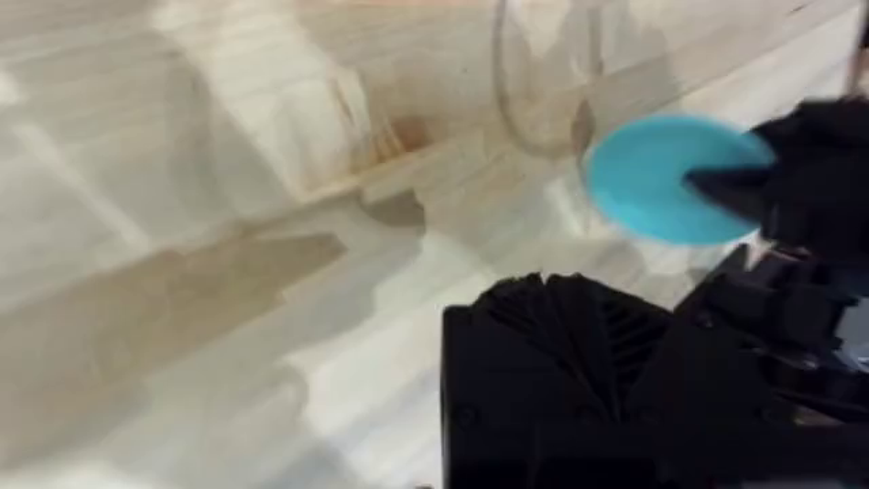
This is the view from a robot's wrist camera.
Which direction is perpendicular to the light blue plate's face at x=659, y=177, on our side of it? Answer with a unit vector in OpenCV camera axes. (-0.53, 0.69, -0.49)
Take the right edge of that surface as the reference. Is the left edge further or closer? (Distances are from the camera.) further
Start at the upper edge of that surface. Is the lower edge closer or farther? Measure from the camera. farther
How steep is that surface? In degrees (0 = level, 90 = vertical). 79 deg
